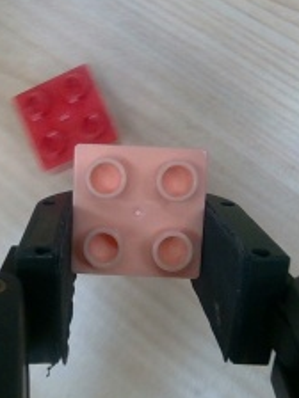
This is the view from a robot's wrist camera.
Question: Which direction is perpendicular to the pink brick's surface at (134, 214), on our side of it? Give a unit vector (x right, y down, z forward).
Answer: (0.08, 0.08, -0.99)

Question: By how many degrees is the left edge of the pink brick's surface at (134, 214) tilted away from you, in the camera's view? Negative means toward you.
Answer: -3

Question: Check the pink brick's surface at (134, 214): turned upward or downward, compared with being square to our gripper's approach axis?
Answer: Up

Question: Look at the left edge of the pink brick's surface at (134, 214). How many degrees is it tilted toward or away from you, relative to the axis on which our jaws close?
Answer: 3 degrees away

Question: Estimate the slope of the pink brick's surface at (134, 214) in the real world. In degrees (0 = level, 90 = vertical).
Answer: 6 degrees

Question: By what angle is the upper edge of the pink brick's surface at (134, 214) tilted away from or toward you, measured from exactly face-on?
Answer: 7 degrees toward

